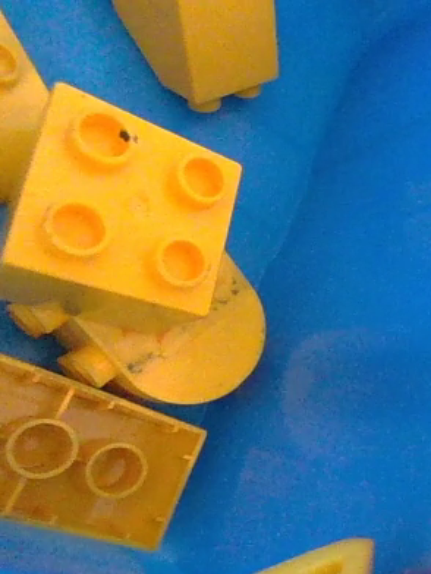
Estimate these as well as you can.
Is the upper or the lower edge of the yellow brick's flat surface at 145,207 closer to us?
the lower edge
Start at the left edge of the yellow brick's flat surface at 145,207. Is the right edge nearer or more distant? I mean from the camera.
more distant
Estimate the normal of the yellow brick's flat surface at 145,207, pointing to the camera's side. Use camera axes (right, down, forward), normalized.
(0.33, -0.12, -0.94)
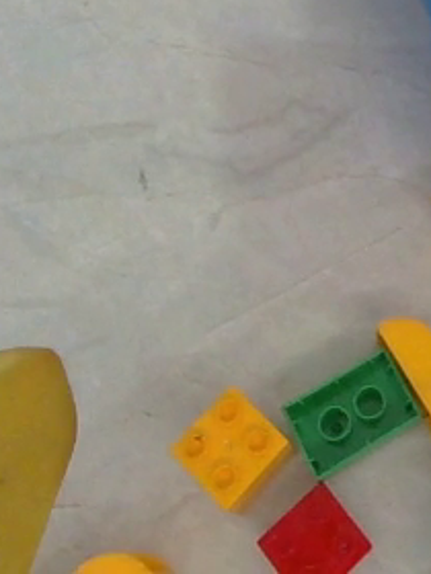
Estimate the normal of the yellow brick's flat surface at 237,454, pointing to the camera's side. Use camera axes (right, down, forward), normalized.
(-0.18, -0.31, -0.93)
